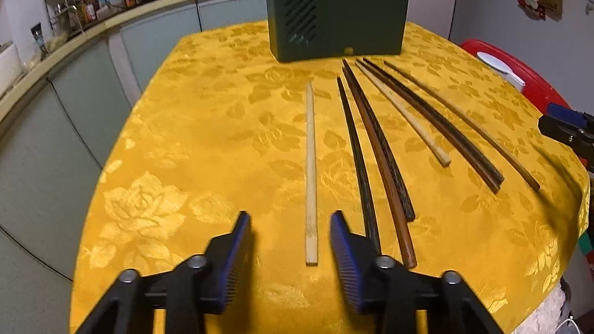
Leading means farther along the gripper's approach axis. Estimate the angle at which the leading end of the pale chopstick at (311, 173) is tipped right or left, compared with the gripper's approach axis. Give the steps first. Ends: upper (309, 81); lower (311, 266)
Axis, lower to upper (right, down, forward): x=0.03, y=-0.72, z=0.69
Fingers: x=-0.05, y=-0.29, z=0.96
Result: Right by 4°
